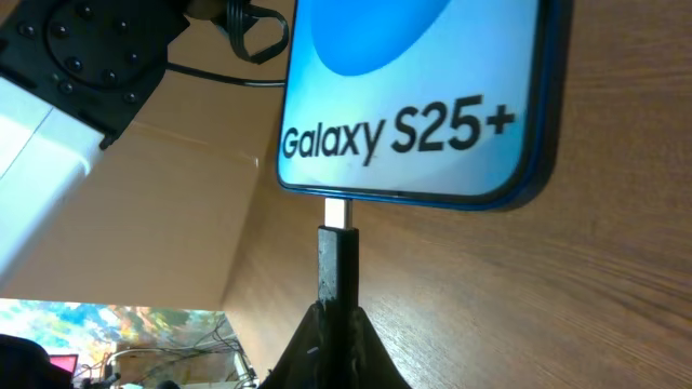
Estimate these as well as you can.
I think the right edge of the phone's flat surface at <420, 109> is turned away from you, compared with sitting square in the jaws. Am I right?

No

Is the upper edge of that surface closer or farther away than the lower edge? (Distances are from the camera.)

Farther away

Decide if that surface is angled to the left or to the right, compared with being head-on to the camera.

Left

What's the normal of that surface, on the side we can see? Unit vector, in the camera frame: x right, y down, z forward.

[-0.71, -0.11, -0.69]

